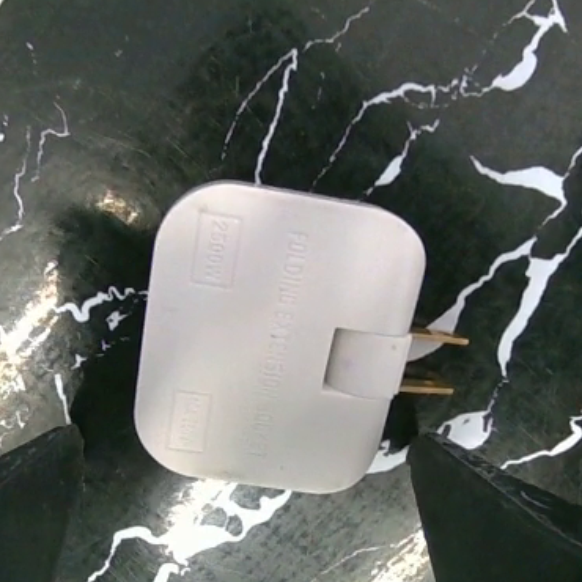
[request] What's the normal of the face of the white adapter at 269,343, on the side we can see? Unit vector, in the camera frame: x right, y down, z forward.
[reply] x=0.12, y=0.26, z=-0.96
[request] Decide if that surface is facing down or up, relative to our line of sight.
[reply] down
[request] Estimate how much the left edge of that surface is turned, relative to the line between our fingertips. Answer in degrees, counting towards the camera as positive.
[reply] 3
